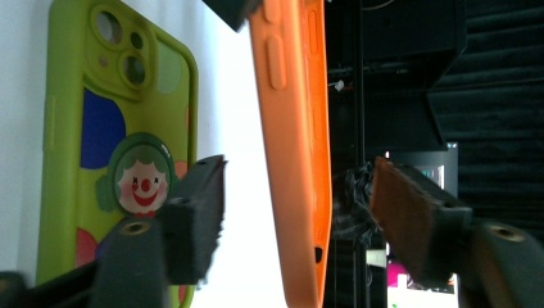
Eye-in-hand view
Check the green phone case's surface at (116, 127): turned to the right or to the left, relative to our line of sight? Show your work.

Normal (right, down, forward): (0.95, 0.00, -0.32)
Result: To the right.

